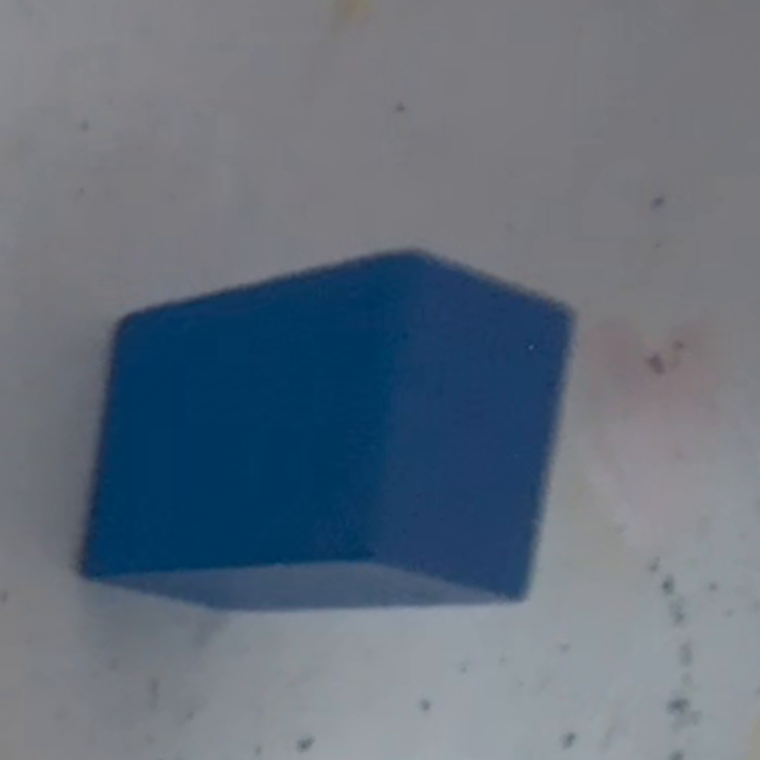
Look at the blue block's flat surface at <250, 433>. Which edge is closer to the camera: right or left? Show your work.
Normal (right, down, forward): x=-0.48, y=-0.22, z=-0.85
Result: right
